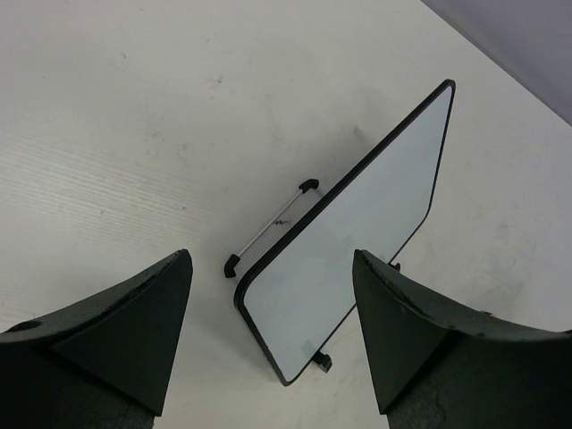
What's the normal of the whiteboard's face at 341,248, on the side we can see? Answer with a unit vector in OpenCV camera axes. x=0.73, y=0.43, z=-0.53
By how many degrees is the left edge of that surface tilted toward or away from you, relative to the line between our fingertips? toward me by 47 deg
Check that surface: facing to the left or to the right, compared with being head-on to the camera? to the right
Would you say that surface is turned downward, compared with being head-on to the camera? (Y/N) Y
